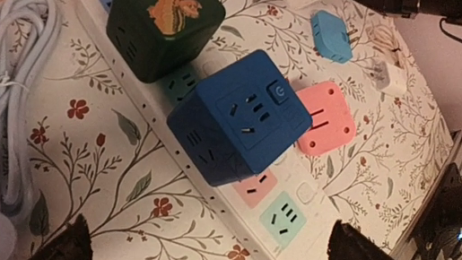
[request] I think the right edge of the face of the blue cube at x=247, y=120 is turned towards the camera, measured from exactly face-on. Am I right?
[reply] nope
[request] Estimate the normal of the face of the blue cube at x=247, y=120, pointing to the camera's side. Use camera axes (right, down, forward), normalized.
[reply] [0.43, -0.26, -0.86]
